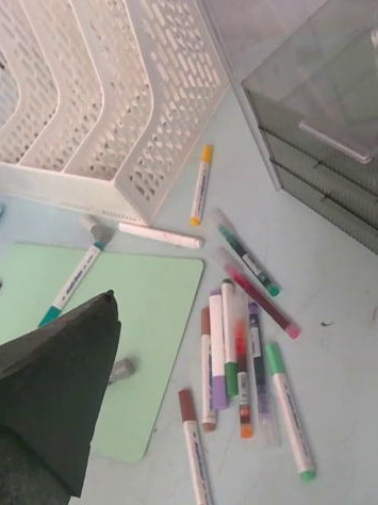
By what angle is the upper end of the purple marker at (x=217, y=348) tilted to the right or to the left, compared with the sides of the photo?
To the left by 2 degrees

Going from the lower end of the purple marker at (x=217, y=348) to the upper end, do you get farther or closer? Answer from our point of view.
Farther

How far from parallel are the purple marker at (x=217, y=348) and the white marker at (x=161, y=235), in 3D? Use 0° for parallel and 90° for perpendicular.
63 degrees

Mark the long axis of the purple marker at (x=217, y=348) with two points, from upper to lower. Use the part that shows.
(x=215, y=290) and (x=220, y=409)

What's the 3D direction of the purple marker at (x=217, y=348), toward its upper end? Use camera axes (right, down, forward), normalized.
(0.00, -0.84, 0.54)

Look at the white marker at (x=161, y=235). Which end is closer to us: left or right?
The right end

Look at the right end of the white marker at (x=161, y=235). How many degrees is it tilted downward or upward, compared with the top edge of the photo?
Downward by 13 degrees

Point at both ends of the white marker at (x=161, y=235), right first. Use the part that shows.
(x=203, y=245) and (x=118, y=226)

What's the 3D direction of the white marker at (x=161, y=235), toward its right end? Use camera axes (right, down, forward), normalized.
(0.82, 0.20, -0.54)

